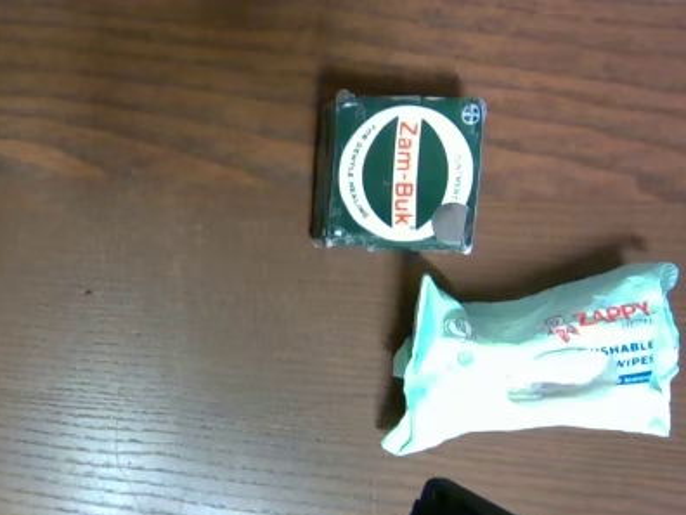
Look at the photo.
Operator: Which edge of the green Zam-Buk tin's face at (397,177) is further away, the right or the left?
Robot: Right
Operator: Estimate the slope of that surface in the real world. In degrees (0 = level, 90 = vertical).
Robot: 1 degree
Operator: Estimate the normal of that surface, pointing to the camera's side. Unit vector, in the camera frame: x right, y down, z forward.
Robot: (0.30, -0.01, -0.96)
